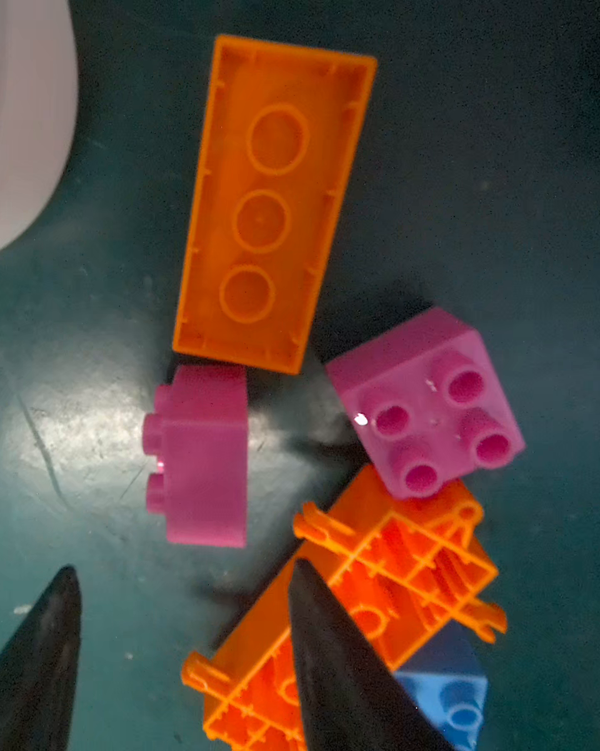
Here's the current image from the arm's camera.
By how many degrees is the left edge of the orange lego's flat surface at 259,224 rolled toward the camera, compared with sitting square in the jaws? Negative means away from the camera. -6
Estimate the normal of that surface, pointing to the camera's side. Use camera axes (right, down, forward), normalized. [0.18, 0.40, -0.90]
